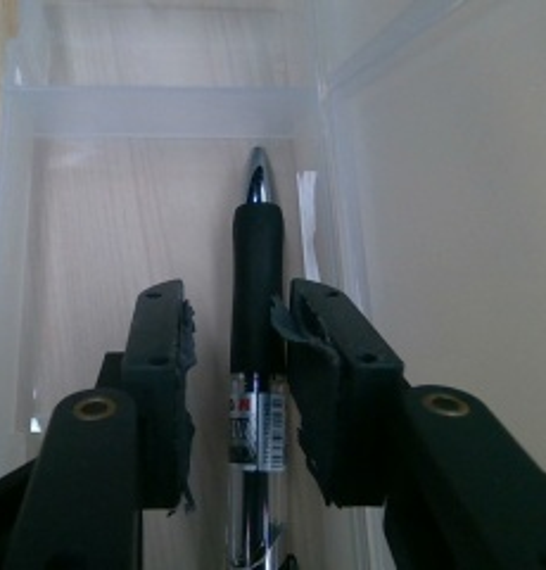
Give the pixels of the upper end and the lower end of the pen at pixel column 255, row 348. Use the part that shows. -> column 256, row 148 and column 254, row 567
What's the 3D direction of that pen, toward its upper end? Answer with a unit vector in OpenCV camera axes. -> (0.00, -0.97, 0.23)
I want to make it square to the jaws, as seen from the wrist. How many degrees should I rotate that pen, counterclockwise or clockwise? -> turn it counterclockwise by 2 degrees
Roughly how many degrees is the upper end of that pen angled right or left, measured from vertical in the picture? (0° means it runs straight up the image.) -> 0 degrees
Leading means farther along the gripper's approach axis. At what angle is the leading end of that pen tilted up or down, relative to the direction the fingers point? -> up by 59 degrees
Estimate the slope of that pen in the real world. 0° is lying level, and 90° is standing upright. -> 1 degree
